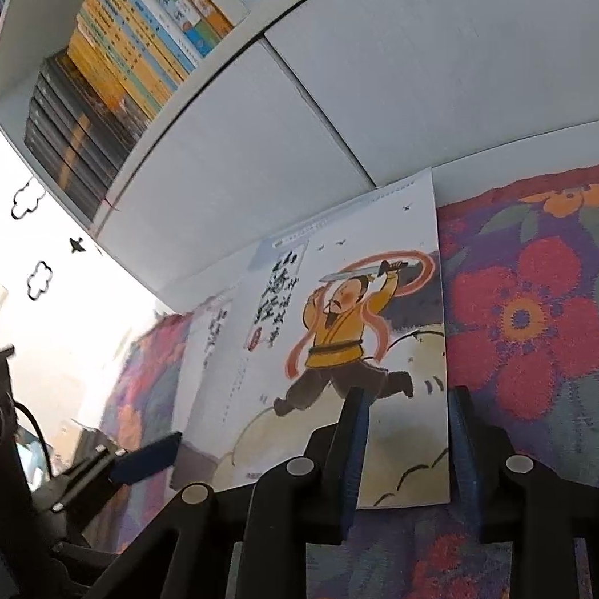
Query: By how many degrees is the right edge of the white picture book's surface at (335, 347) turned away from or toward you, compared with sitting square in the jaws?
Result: Toward by 26°
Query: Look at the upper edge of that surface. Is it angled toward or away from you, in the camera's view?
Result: Away
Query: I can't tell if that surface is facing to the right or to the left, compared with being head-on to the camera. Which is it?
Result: Left
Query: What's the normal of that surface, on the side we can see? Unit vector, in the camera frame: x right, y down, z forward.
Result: x=-0.60, y=-0.63, z=-0.50
